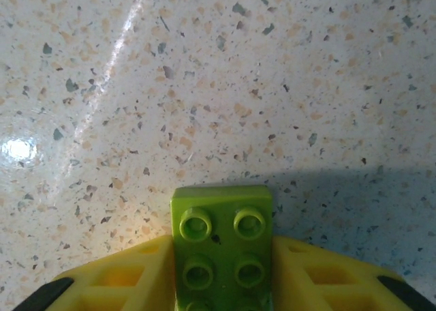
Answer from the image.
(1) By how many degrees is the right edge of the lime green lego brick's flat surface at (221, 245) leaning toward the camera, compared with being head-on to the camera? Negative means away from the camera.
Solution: -1
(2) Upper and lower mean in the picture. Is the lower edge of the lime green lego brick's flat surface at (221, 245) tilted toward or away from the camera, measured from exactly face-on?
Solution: away
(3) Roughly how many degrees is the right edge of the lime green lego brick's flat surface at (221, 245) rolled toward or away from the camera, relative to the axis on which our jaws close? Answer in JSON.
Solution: {"direction": "away", "degrees": 1}
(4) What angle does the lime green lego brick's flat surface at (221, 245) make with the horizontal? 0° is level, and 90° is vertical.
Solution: 3 deg
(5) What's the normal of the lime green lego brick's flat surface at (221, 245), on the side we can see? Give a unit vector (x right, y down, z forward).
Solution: (0.01, 0.15, -0.99)
